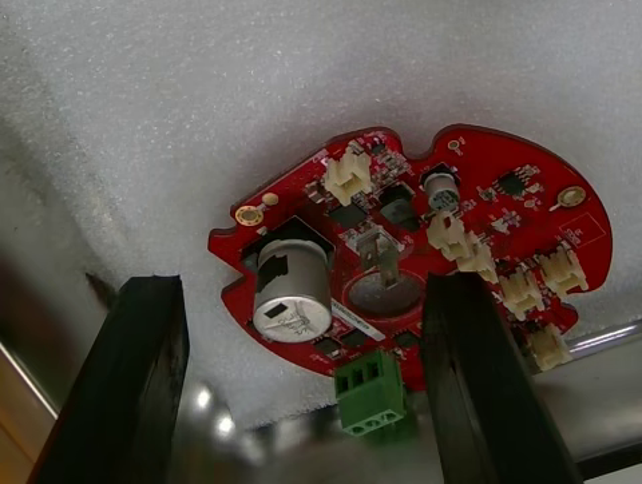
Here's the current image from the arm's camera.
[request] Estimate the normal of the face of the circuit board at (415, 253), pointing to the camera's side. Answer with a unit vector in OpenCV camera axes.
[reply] x=0.03, y=0.77, z=-0.64
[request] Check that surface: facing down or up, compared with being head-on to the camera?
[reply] down
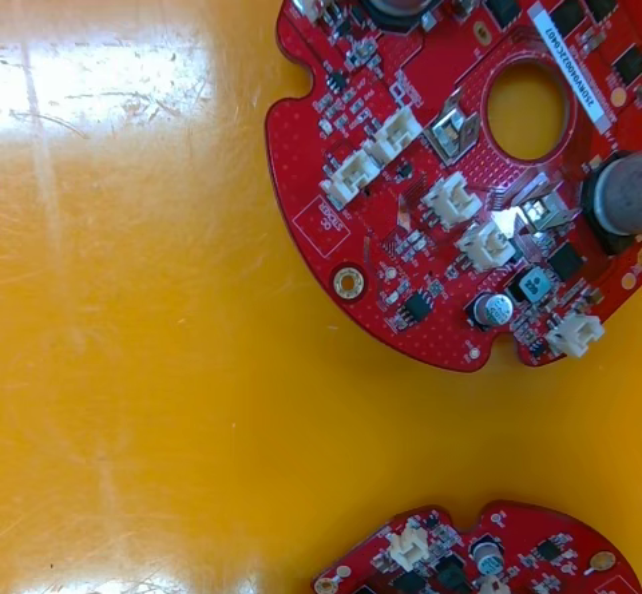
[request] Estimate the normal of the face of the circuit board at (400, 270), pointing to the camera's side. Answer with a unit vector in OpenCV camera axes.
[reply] x=0.22, y=-0.03, z=-0.98
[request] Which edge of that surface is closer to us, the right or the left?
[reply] left
